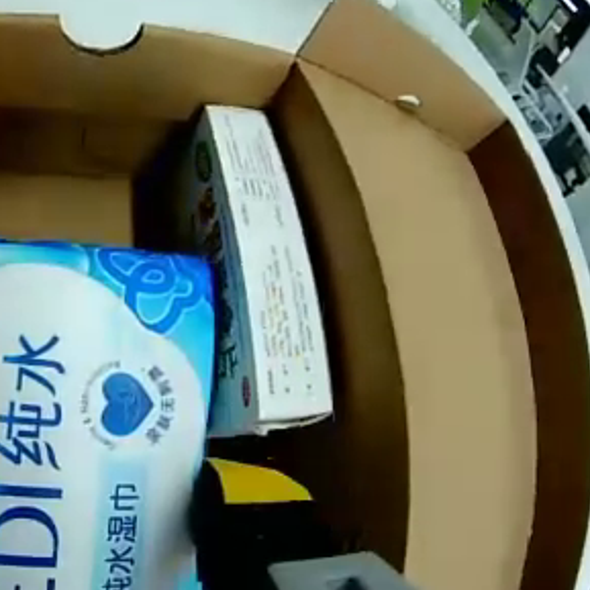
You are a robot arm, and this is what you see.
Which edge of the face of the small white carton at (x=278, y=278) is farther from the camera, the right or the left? the right edge
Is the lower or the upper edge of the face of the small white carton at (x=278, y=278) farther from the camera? the upper edge
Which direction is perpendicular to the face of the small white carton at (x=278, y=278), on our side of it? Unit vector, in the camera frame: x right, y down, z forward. [0.51, -0.37, -0.78]
